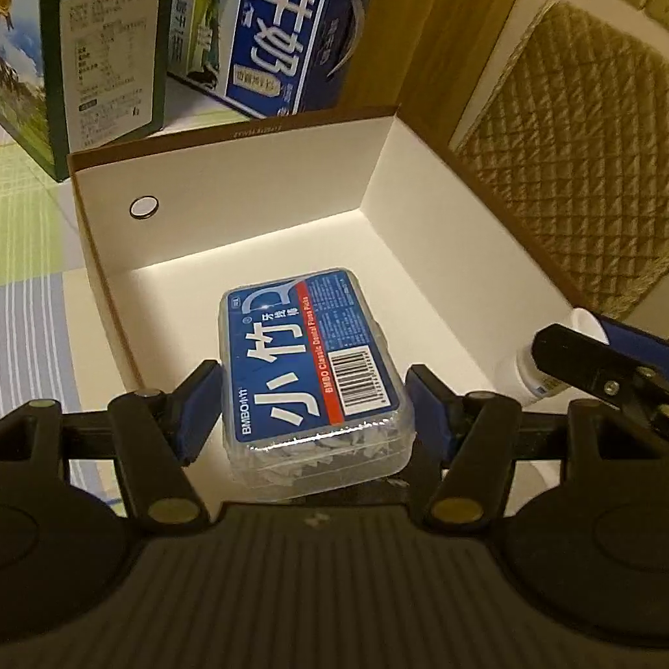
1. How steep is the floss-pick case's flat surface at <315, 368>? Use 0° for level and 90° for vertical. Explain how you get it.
Normal (right, down, forward): x=-0.08, y=-0.65, z=-0.76
Up: x=0.25, y=-0.50, z=-0.83
Result: 21°
